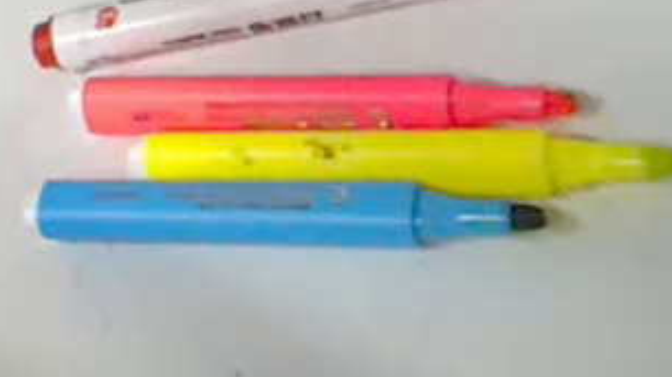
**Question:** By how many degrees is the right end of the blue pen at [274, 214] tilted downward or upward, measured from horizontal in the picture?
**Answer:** Down by 1°

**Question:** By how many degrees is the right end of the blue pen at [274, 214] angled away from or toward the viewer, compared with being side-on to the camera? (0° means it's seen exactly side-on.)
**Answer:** Toward by 16°

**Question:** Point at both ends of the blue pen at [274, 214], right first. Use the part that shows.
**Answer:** [547, 218] and [34, 212]

